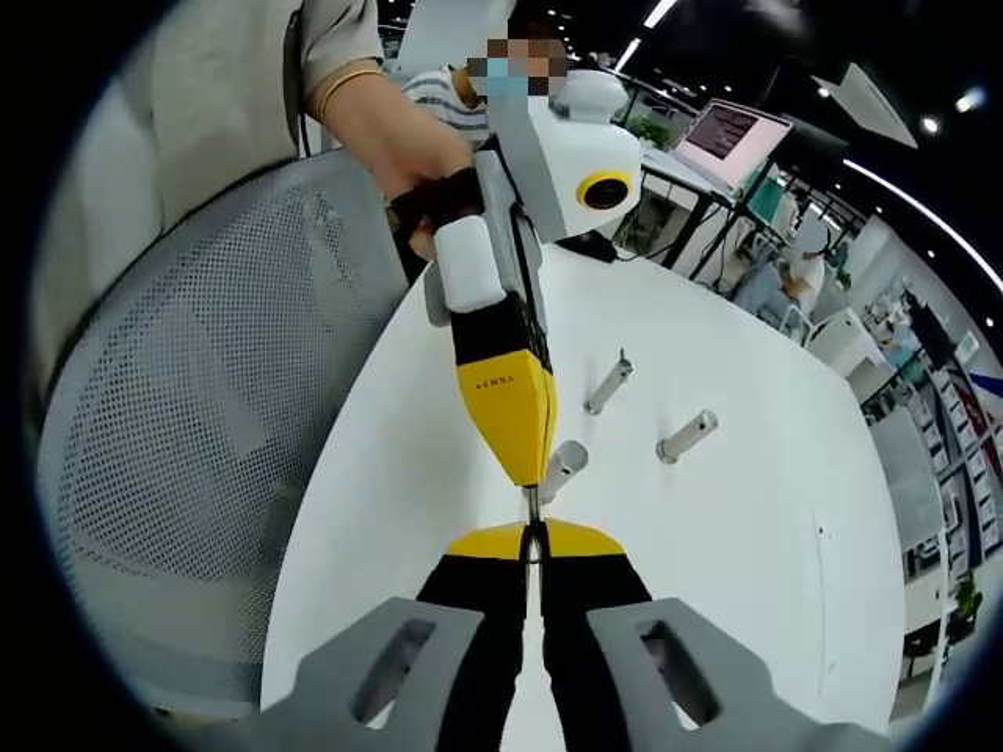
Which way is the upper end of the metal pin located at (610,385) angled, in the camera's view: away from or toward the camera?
toward

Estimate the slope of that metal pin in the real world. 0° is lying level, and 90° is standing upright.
89 degrees

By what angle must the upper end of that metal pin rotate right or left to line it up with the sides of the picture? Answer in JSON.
{"turn": "left", "degrees": 39}

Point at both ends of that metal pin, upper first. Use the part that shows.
(632,357) and (587,412)

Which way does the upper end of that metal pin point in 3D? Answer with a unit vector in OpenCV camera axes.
x=0.24, y=-0.60, z=-0.76

